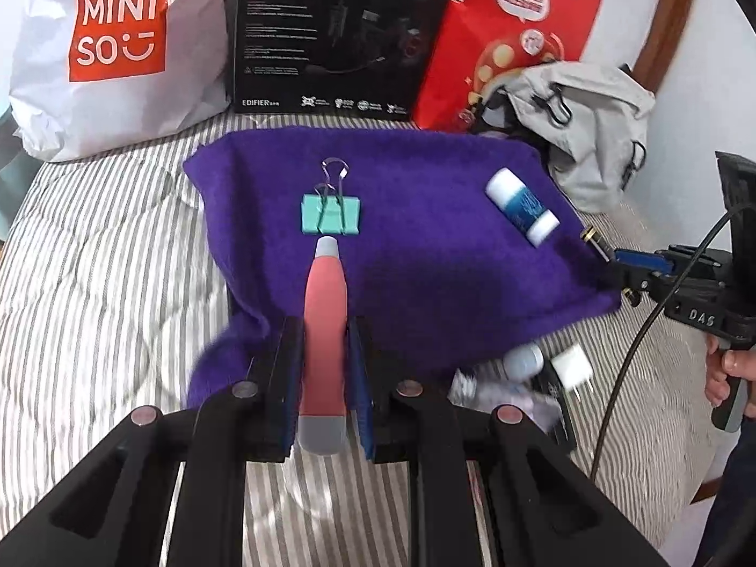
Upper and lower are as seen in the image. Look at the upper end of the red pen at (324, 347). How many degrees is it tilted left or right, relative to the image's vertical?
right by 1°
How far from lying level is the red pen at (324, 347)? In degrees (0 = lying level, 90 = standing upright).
4°
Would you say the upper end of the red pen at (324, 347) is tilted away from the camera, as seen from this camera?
yes
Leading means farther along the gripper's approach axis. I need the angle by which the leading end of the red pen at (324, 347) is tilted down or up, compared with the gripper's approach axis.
up by 42°
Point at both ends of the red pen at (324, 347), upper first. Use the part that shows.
(326, 237) and (321, 456)
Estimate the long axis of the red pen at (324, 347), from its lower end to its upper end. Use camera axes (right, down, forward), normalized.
x=-0.06, y=-0.90, z=0.43
